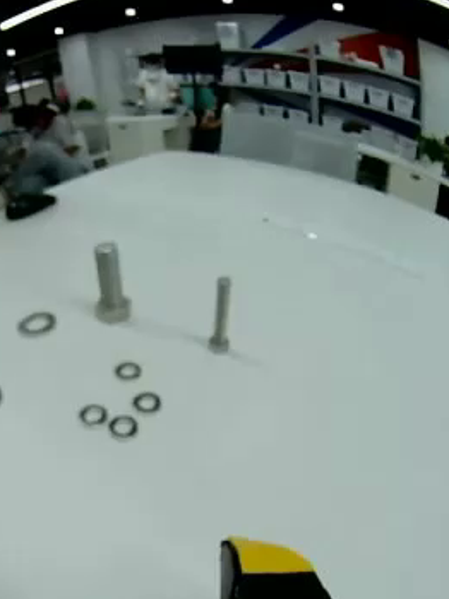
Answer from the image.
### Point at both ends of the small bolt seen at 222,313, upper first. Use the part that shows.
224,276 and 218,350

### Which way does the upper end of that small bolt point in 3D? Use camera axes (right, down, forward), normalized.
(0.07, -0.87, -0.50)

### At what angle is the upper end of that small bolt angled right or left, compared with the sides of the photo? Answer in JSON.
{"direction": "right", "degrees": 4}

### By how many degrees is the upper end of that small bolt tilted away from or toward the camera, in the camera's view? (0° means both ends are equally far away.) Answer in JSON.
{"direction": "toward", "degrees": 32}

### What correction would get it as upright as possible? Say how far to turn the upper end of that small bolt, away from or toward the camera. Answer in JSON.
{"turn": "toward", "degrees": 1}

